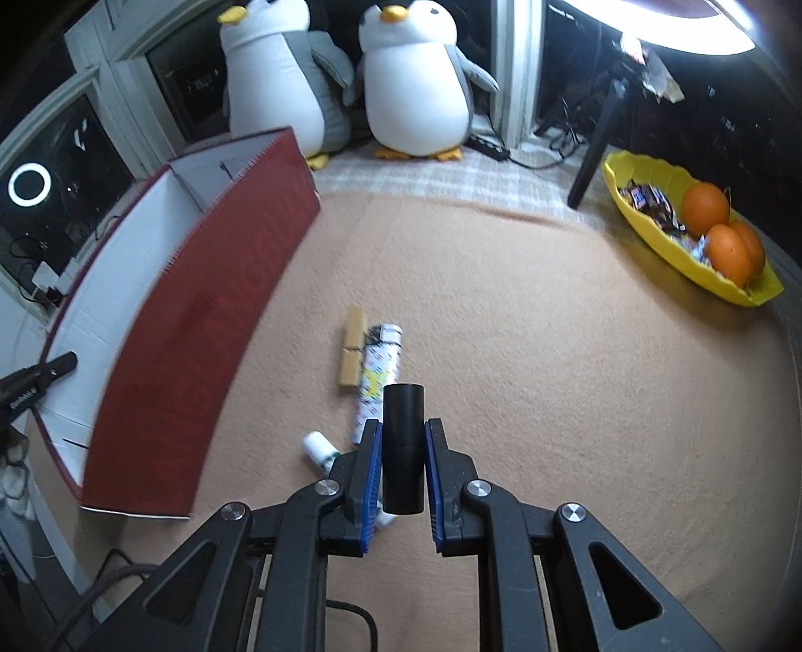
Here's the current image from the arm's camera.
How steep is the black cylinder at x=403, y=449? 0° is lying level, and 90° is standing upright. 16°
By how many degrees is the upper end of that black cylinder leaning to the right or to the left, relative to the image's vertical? to the right by 3°
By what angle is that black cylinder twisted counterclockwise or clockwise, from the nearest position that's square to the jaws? clockwise by 3°
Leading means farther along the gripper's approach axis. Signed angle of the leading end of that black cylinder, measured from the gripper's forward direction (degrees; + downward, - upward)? -65
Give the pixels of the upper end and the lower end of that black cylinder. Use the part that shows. x=406, y=384 and x=400, y=514
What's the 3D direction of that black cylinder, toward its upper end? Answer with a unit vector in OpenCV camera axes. (0.04, -0.97, 0.24)
